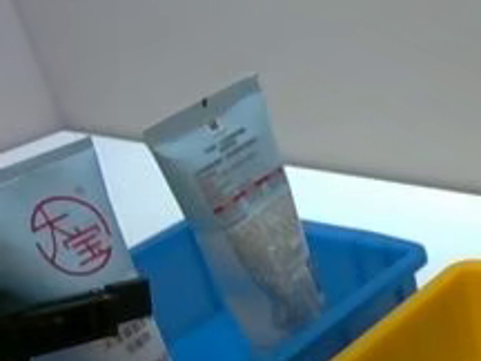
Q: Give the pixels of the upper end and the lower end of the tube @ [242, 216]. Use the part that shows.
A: [196, 85] and [287, 341]
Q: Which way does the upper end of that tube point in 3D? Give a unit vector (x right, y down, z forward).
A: [-0.24, -0.83, -0.51]
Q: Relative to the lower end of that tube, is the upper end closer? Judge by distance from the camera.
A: yep
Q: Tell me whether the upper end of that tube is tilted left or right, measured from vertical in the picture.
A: left
